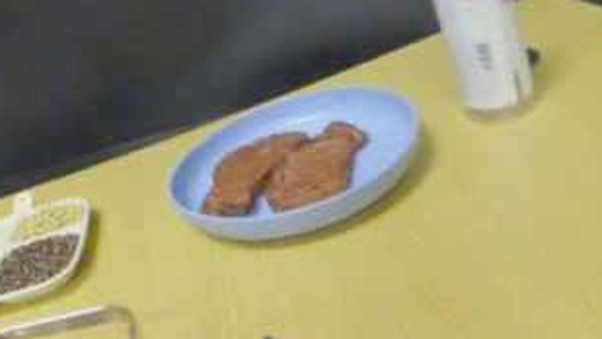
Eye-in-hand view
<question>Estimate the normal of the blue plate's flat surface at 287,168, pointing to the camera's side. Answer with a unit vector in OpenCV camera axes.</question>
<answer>[-0.34, -0.81, -0.48]</answer>
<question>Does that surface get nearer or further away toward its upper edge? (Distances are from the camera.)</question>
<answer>further away</answer>
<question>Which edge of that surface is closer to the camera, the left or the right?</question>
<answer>the right edge</answer>
